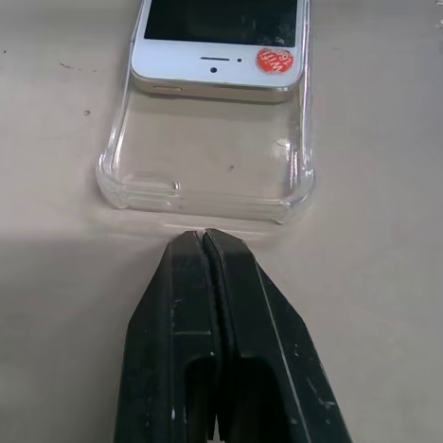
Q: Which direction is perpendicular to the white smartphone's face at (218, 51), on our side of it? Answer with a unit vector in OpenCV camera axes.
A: [0.08, -0.44, -0.90]
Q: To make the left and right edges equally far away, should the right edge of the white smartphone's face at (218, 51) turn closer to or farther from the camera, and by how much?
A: turn it closer to the camera by 4 degrees
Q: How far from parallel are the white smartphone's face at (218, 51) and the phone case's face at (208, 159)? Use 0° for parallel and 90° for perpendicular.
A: 5 degrees
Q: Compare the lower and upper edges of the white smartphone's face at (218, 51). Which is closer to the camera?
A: the lower edge
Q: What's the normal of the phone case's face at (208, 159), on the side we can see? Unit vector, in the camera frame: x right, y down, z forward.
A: [0.09, -0.35, -0.93]
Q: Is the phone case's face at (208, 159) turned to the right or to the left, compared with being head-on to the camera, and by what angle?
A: to the right by 4 degrees
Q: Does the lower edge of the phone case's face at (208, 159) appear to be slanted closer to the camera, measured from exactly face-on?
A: yes
